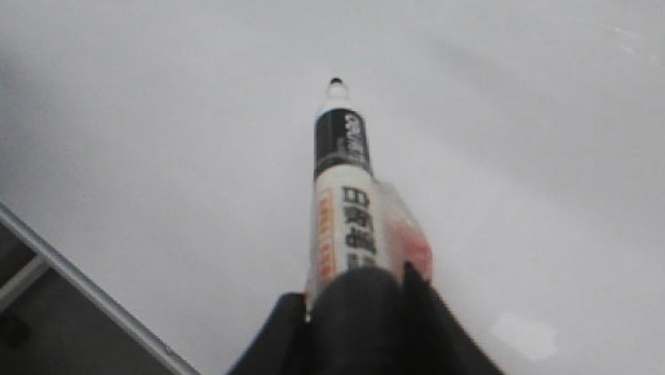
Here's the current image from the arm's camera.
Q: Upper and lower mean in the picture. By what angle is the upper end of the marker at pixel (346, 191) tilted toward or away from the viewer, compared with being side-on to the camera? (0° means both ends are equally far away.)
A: Away from the viewer by 54 deg.
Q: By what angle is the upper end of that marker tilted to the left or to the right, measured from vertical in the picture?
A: To the left by 3 deg.
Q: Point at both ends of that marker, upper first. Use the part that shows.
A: (339, 77) and (352, 306)
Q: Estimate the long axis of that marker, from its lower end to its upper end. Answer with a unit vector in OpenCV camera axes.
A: (-0.02, -0.61, 0.79)
